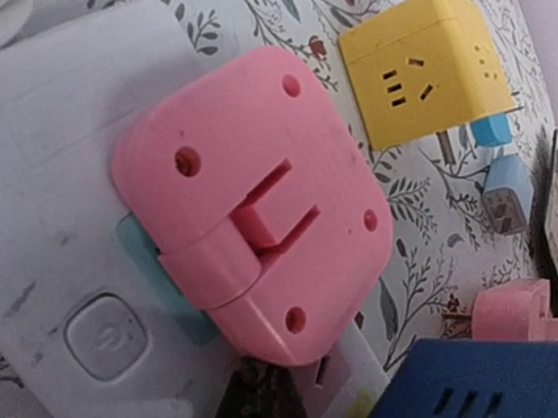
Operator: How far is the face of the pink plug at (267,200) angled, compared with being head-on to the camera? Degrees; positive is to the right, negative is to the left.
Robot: 39
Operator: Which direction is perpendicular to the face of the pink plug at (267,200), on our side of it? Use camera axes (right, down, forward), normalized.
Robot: x=0.64, y=-0.16, z=-0.75
